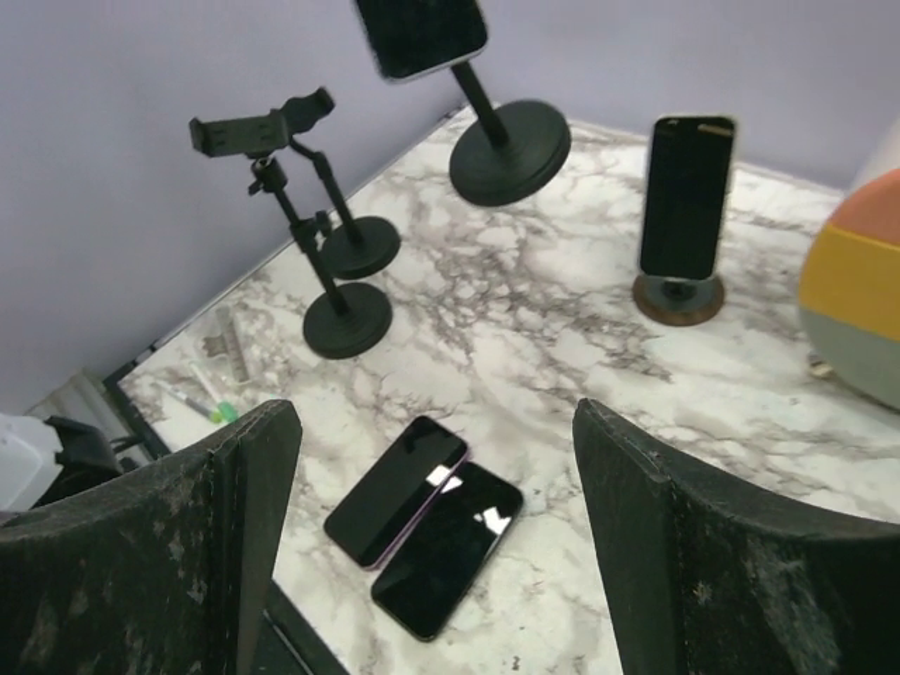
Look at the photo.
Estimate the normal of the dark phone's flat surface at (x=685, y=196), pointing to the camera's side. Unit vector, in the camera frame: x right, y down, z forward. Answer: (-0.46, 0.30, -0.84)
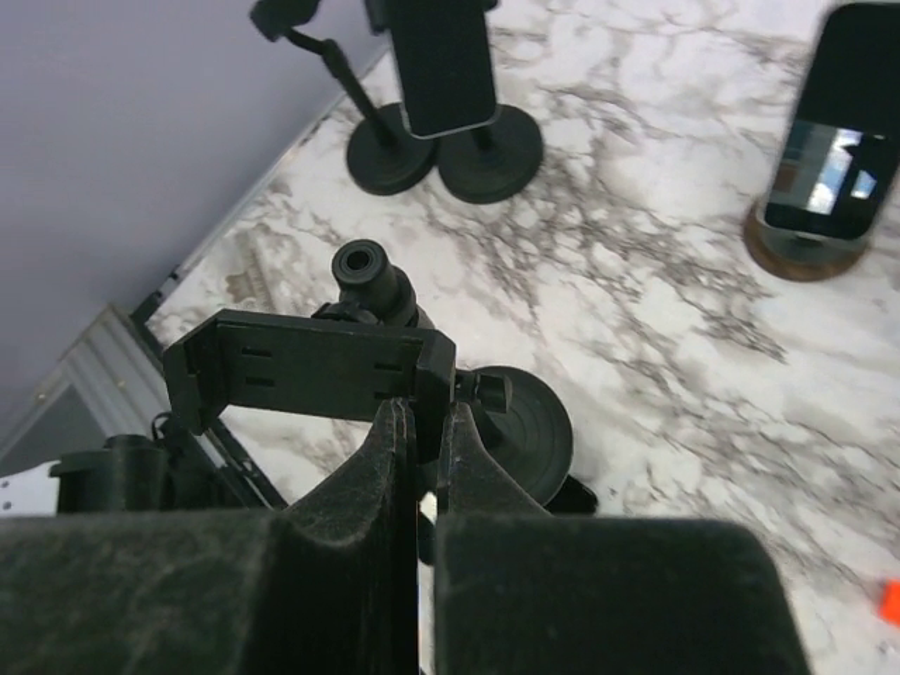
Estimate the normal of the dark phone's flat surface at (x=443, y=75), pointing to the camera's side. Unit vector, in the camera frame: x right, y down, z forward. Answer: (0.27, 0.42, -0.87)
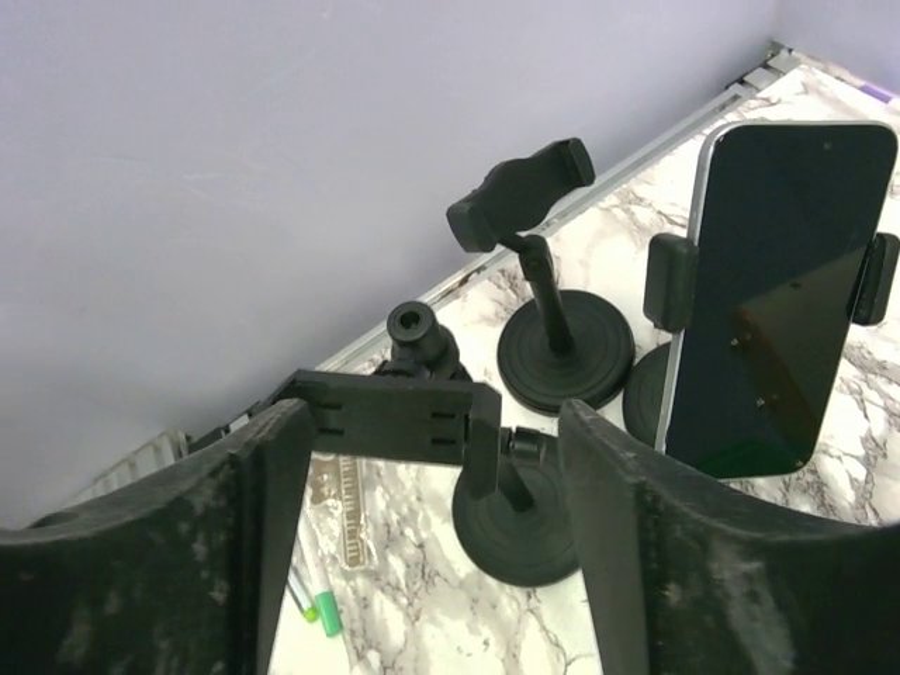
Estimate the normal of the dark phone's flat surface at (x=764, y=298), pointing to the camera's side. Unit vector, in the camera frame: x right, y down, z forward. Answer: (0.08, 0.38, -0.92)
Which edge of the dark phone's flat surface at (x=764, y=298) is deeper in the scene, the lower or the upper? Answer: Lower
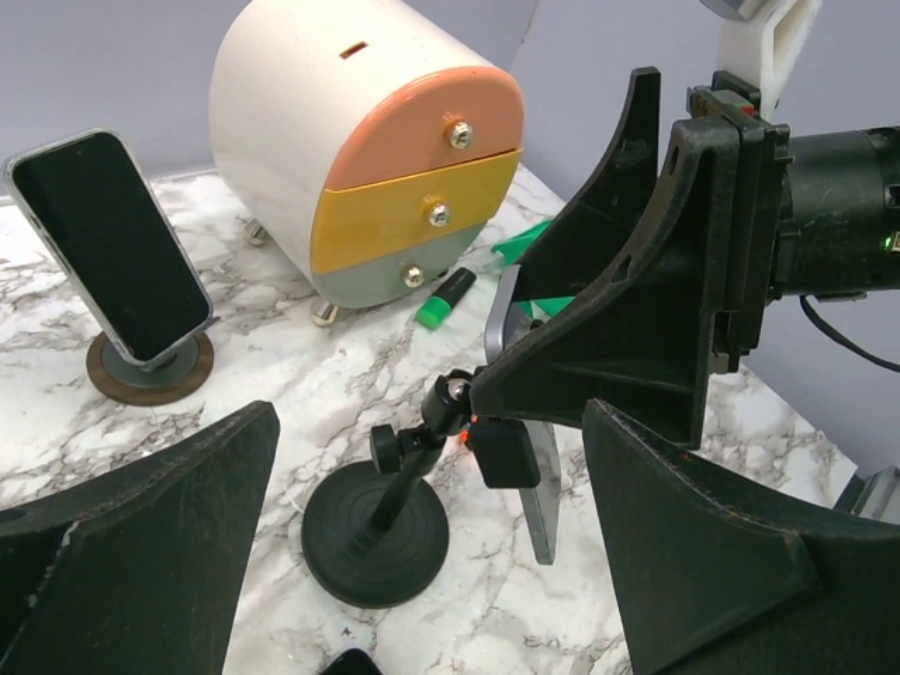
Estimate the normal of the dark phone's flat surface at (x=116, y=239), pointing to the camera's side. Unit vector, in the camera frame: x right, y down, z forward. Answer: (0.85, 0.10, -0.52)
